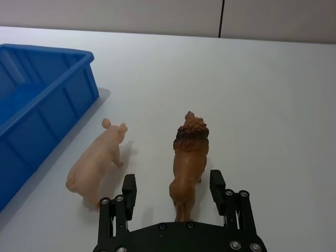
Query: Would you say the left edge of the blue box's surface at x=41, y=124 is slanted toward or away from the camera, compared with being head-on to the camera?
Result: Toward
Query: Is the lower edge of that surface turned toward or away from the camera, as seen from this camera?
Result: Away
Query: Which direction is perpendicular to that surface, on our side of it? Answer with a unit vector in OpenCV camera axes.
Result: (0.96, 0.24, -0.15)
